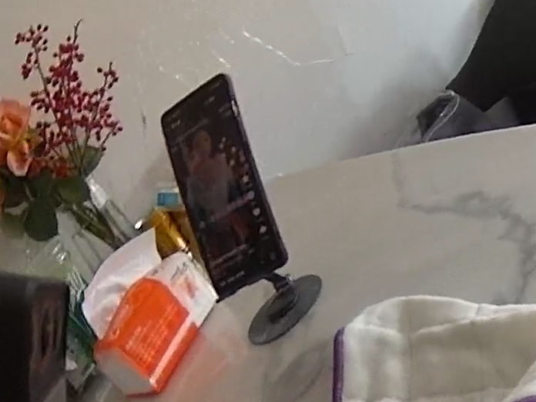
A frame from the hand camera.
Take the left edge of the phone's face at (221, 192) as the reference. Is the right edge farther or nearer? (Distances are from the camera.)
Nearer
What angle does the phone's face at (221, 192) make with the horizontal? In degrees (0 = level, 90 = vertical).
66 degrees
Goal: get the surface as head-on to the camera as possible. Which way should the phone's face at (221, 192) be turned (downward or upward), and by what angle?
Turn it 4 degrees up
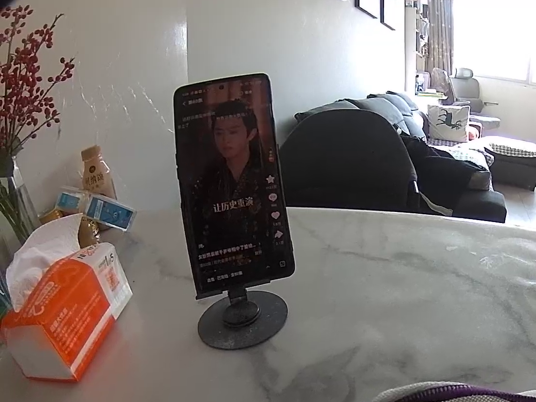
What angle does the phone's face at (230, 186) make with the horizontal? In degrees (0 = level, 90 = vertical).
66 degrees
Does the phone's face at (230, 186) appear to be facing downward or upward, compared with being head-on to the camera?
Up
